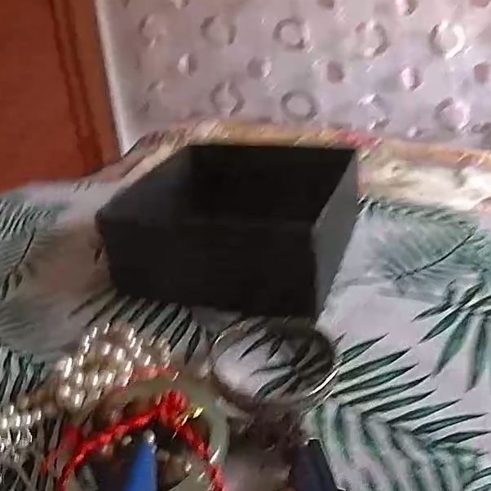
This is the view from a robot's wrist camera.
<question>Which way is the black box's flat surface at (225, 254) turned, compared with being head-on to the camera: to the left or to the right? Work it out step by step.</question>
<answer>Normal (right, down, forward): x=-0.35, y=0.49, z=-0.80
Result: left</answer>
